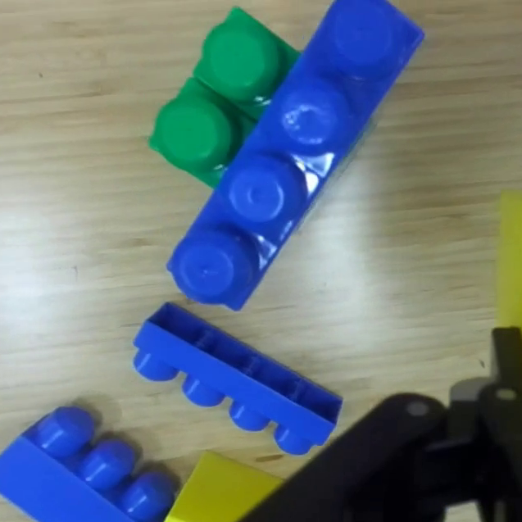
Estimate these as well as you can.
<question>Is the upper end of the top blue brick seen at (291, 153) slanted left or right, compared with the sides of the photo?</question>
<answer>right</answer>
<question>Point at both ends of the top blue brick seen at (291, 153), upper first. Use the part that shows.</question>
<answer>(391, 4) and (193, 299)</answer>
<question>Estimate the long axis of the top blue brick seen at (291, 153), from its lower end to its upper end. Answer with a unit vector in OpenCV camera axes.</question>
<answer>(0.53, -0.81, -0.25)</answer>
